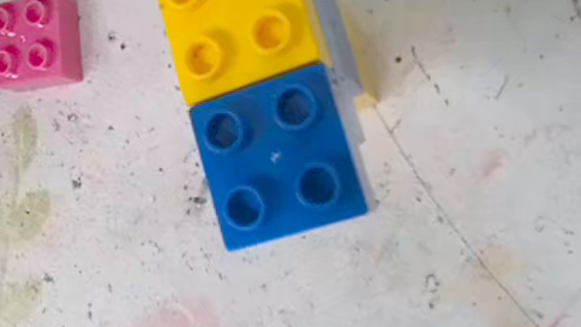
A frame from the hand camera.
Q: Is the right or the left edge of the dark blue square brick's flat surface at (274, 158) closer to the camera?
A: right
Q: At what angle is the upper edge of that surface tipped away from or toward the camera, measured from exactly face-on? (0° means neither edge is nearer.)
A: 1° away
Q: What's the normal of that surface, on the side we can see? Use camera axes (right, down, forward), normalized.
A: [-0.15, -0.01, -0.99]
